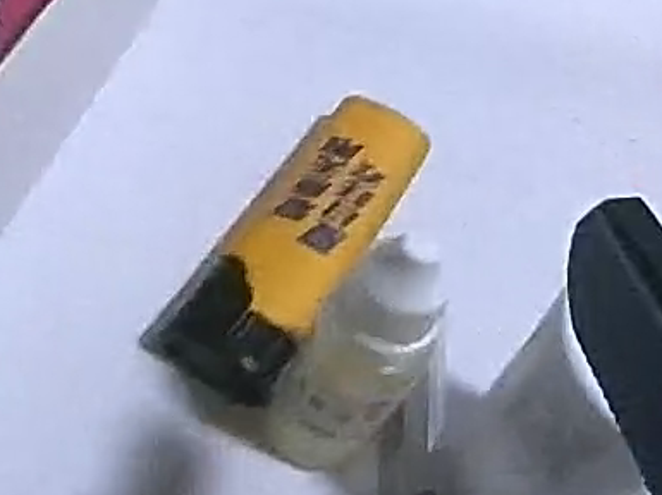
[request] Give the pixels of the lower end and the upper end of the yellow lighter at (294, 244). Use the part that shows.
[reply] (199, 382) and (385, 104)
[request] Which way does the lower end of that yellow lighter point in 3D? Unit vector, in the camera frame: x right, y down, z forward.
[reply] [-0.42, 0.68, -0.60]
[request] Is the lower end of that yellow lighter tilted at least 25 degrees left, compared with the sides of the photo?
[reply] yes
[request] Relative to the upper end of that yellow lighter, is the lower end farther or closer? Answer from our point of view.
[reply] closer
